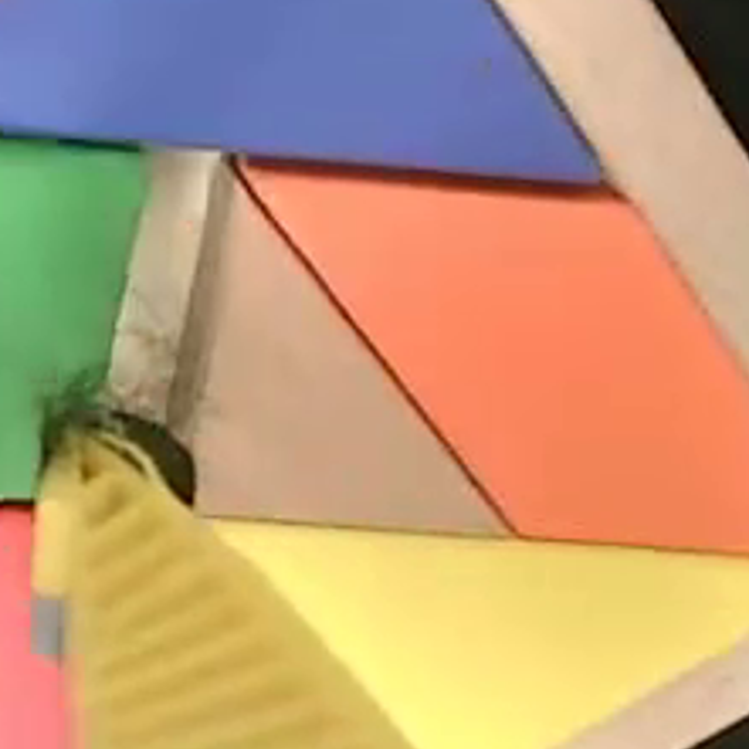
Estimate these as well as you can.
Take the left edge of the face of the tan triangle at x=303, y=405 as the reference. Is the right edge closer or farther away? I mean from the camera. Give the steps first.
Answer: Normal (right, down, forward): x=0.25, y=0.52, z=-0.82
Result: farther away
